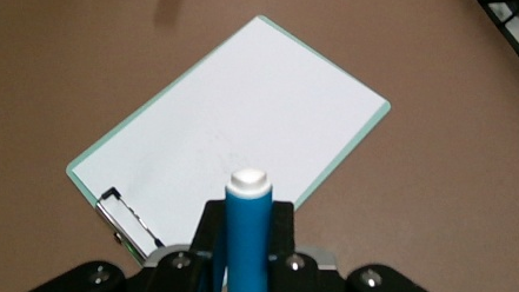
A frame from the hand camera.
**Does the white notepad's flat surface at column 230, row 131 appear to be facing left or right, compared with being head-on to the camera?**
Left

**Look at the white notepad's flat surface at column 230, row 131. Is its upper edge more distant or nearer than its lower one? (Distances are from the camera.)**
More distant

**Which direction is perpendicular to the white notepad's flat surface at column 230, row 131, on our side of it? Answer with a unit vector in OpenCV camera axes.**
(-0.11, -0.46, -0.88)

